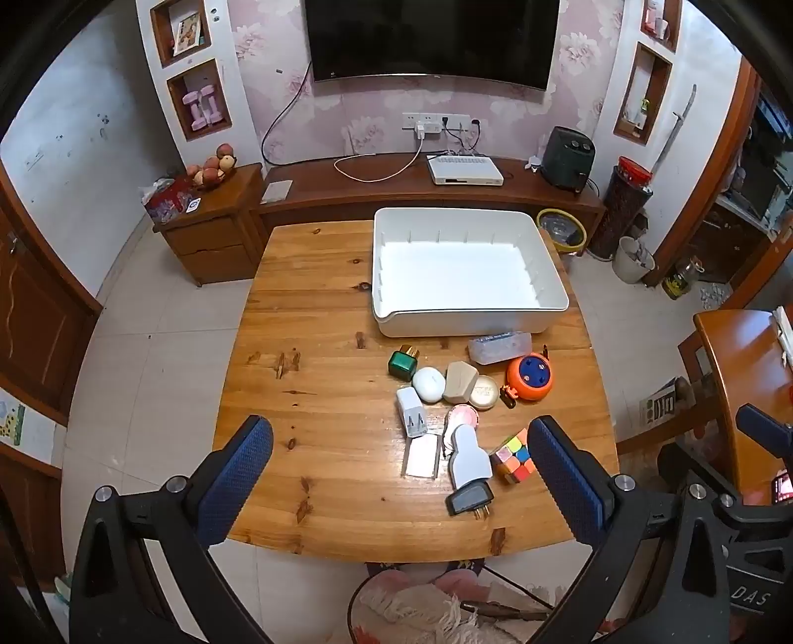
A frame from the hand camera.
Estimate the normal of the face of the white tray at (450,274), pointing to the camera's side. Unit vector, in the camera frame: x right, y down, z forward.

[0.00, -0.53, -0.85]

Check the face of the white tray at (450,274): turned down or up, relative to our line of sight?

up

